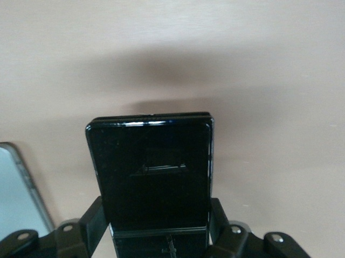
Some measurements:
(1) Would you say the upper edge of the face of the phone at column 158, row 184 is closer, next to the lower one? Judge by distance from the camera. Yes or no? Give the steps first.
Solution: Normal (right, down, forward): x=0.02, y=0.35, z=-0.94
Result: yes
